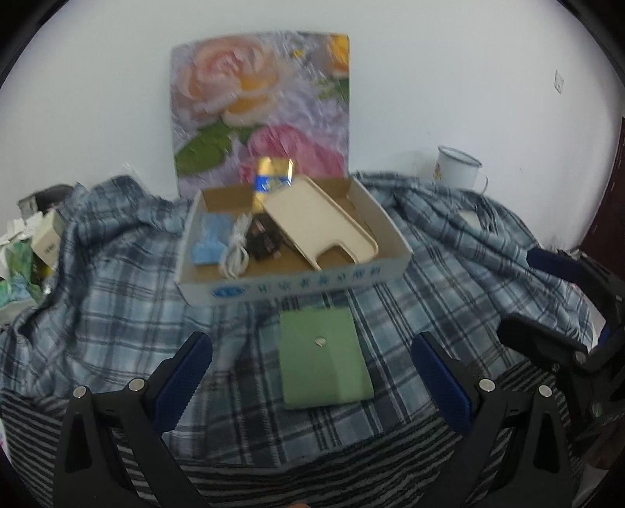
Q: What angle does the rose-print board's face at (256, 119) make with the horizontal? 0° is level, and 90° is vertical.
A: 75 degrees
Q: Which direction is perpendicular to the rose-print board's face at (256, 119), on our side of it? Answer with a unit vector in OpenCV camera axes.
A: x=0.20, y=0.45, z=-0.87
